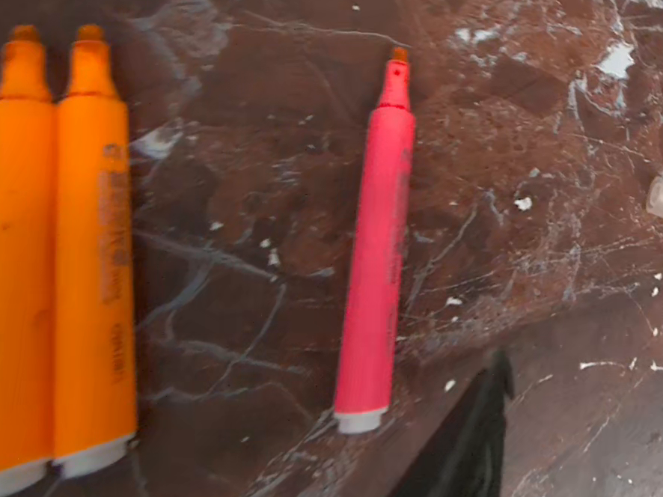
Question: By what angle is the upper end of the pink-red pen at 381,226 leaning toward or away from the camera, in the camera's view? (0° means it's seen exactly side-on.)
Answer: Away from the camera by 9 deg

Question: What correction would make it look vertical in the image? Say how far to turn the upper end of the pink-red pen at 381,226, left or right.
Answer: Turn it left by 6 deg

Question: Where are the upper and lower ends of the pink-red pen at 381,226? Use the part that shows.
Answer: 400,48 and 359,433

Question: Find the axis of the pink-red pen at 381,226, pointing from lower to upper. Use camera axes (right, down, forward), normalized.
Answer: x=0.07, y=-0.99, z=0.10

